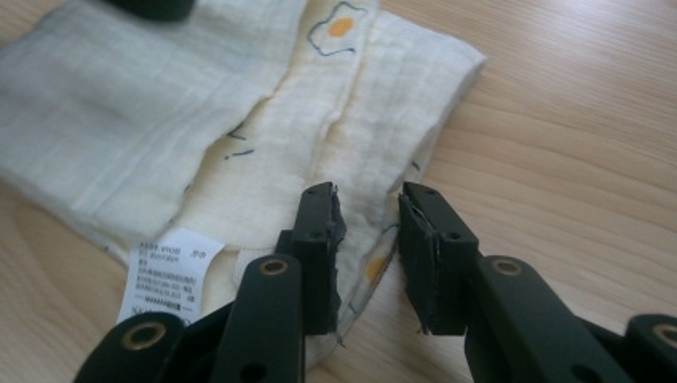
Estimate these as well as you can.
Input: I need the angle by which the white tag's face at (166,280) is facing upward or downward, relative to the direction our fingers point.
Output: 32 degrees up.
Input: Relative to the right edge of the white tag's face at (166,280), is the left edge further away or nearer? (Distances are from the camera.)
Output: Further away.
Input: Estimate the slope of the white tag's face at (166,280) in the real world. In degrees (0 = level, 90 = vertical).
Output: 14 degrees.
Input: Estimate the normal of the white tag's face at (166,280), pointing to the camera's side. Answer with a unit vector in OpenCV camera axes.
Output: [-0.13, -0.24, -0.96]
